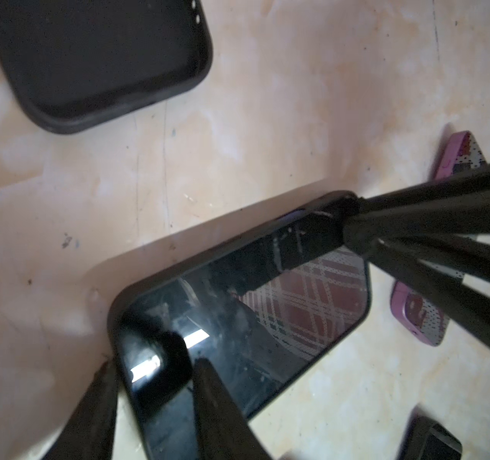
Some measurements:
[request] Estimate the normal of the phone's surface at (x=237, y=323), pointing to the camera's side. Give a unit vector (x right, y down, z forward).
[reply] x=0.70, y=0.06, z=-0.71
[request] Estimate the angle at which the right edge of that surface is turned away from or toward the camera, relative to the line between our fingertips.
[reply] away from the camera by 25°
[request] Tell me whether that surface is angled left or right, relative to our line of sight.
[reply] right
